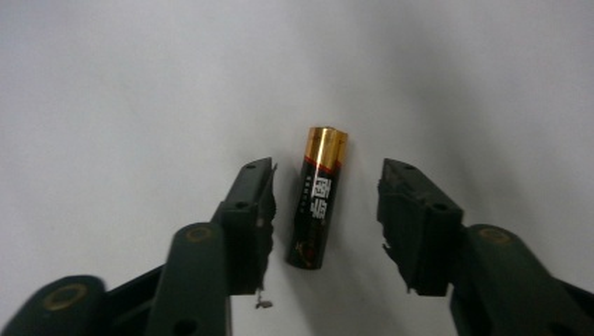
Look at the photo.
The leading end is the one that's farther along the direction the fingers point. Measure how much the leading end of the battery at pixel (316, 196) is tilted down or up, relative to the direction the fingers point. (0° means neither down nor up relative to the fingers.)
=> 72 deg up
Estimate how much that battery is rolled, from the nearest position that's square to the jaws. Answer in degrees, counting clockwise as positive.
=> 10
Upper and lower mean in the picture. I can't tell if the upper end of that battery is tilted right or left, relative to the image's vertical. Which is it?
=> right
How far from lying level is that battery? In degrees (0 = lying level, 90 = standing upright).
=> 2 deg
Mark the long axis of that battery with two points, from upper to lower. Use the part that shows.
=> (328, 127) and (304, 268)
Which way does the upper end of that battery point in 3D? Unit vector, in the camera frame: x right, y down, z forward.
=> [0.17, -0.99, 0.00]
